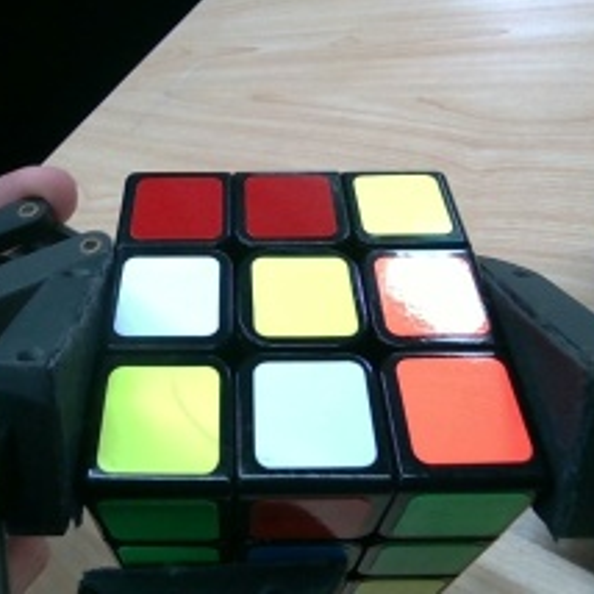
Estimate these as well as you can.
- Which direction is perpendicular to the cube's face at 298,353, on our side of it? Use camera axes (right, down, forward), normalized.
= x=0.06, y=-0.59, z=-0.80
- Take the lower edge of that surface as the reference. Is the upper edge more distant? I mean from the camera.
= yes
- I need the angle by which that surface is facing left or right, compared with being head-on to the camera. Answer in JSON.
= {"direction": "right", "degrees": 5}
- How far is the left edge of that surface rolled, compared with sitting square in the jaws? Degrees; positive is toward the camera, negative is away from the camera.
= -1
